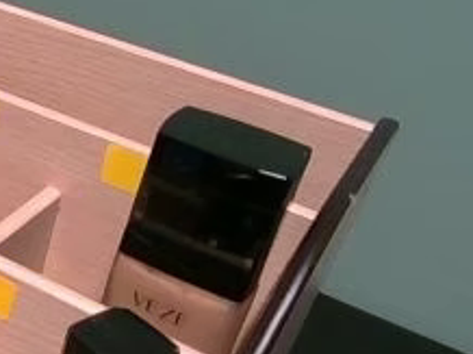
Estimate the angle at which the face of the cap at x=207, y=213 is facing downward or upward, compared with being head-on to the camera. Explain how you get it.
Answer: Normal (right, down, forward): (-0.24, 0.36, -0.90)
Result: 24° down.
